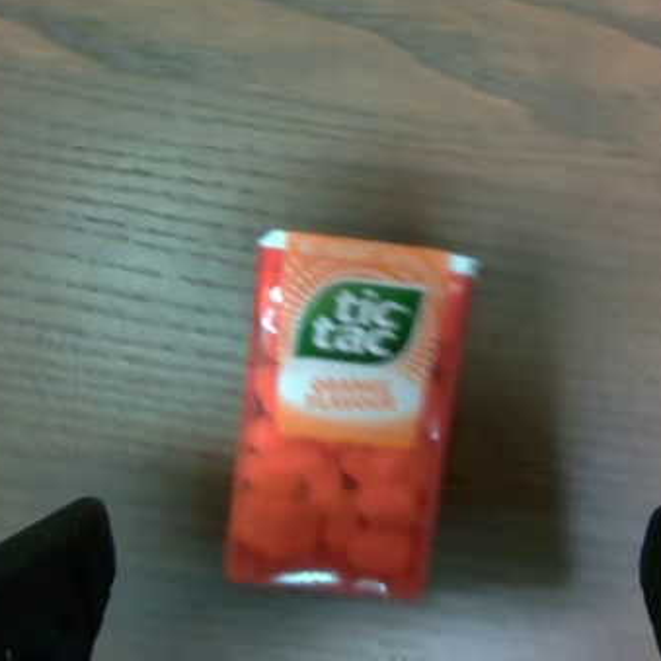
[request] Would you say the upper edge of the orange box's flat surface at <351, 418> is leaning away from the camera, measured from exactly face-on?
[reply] Nope.
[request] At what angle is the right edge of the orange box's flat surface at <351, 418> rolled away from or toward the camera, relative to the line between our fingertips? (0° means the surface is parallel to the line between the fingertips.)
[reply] 6 deg away from the camera.
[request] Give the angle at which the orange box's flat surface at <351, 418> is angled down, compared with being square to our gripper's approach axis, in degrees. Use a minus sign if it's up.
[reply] -22
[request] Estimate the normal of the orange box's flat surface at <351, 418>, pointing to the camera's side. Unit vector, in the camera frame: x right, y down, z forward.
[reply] x=-0.02, y=0.12, z=-0.99
